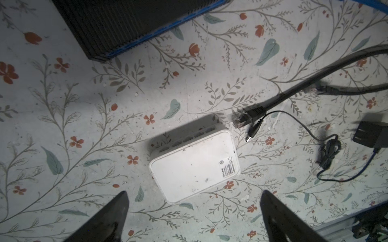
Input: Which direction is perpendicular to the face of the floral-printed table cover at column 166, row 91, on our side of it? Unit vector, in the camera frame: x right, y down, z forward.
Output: x=0.18, y=0.32, z=-0.93
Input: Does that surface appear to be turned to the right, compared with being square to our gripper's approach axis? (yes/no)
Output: Yes
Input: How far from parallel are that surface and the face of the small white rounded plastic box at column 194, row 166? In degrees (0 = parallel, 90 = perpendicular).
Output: 0 degrees
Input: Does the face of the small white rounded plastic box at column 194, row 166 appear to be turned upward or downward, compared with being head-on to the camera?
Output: Downward
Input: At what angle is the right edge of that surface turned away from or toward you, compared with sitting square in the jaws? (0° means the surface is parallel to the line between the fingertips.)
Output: Away from me by 10 degrees
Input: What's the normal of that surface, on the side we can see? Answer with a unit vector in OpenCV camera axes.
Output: x=0.19, y=0.31, z=-0.93
